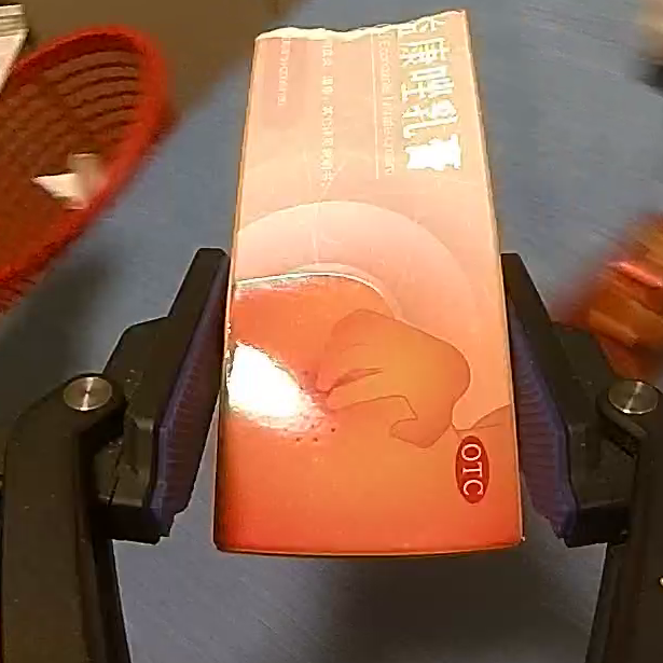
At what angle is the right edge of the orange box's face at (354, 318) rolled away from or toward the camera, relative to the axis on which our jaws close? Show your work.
Normal (right, down, forward): x=-0.14, y=-0.26, z=-0.95
Line between the fingertips: x=1.00, y=0.01, z=-0.03
Result: 7° toward
